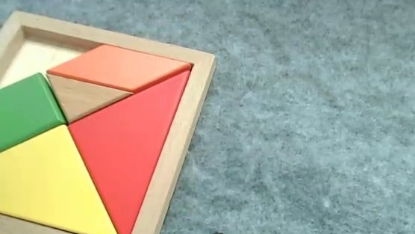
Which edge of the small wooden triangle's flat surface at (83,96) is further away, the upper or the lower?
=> upper
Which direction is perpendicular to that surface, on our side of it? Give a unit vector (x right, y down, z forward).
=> (-0.06, -0.52, -0.85)
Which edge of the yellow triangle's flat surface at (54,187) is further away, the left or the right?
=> left
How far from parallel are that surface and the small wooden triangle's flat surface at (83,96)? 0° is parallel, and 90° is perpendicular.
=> 1°
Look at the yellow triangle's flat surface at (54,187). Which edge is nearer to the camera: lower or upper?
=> lower
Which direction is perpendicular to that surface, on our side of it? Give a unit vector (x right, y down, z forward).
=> (-0.07, -0.50, -0.86)
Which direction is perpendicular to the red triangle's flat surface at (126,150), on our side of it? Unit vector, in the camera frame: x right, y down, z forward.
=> (-0.05, -0.52, -0.86)
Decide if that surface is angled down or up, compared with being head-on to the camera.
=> up
